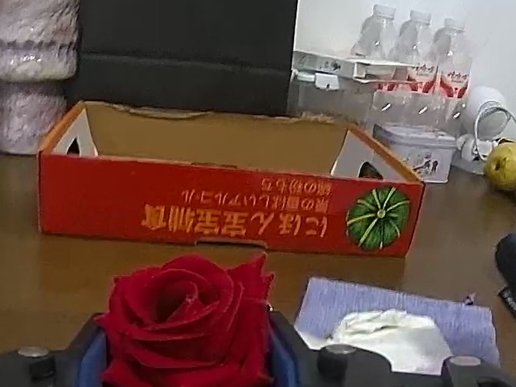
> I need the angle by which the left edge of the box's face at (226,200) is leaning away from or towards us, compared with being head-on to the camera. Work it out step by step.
Normal (right, down, forward): x=0.13, y=0.37, z=-0.92
Result: 5° towards
